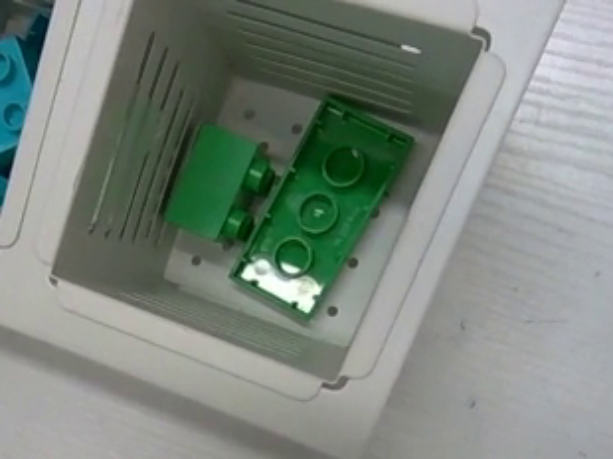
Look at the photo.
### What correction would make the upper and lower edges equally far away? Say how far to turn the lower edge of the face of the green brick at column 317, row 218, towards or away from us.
turn it 6° away from us

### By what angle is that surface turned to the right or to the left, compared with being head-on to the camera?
3° left

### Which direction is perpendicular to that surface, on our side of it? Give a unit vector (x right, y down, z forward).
[-0.07, -0.09, -0.99]

